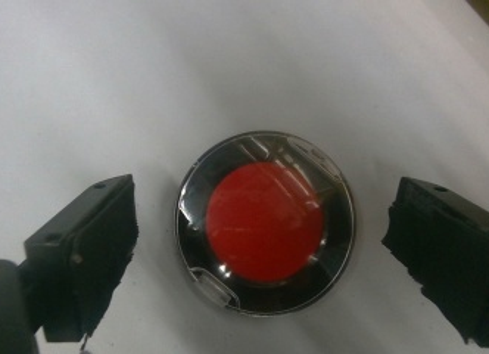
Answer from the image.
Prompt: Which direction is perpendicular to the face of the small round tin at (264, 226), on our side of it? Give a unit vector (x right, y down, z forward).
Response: x=0.09, y=-0.08, z=-0.99

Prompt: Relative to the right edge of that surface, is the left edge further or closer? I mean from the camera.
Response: Closer.

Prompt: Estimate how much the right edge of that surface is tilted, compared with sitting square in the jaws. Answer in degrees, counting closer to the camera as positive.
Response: -2

